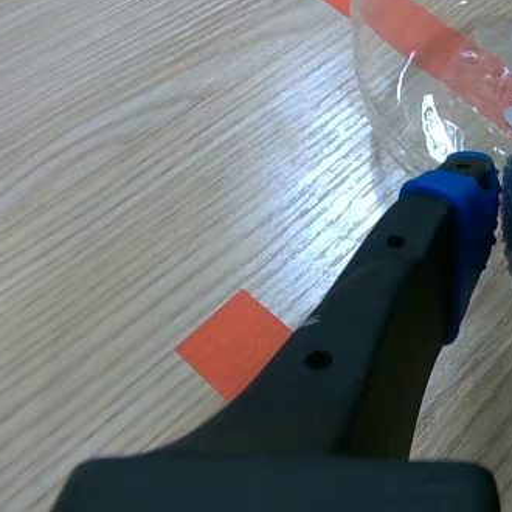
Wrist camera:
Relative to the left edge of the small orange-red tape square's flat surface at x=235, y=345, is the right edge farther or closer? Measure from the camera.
closer

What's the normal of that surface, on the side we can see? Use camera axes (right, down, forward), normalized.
[-0.26, -0.44, -0.86]

